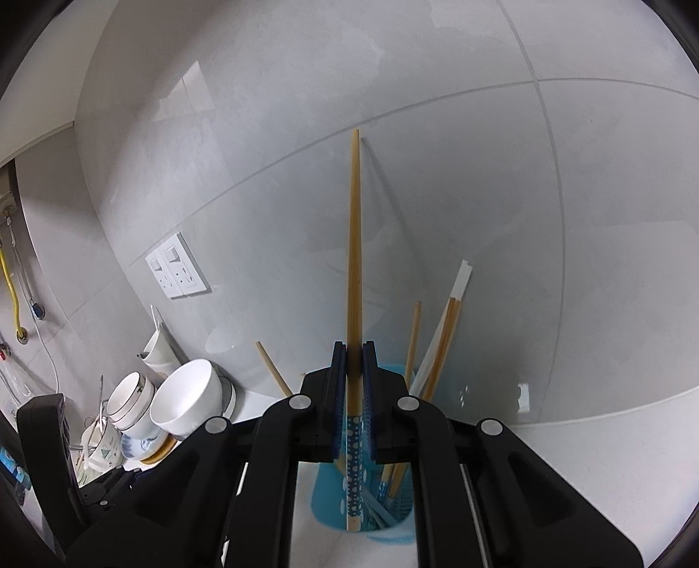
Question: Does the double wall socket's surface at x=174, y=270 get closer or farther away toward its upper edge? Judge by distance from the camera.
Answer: Closer.

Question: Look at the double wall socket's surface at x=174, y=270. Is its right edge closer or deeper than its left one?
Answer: Closer.

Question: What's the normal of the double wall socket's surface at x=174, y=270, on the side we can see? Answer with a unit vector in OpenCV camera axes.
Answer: x=-0.39, y=0.55, z=-0.74

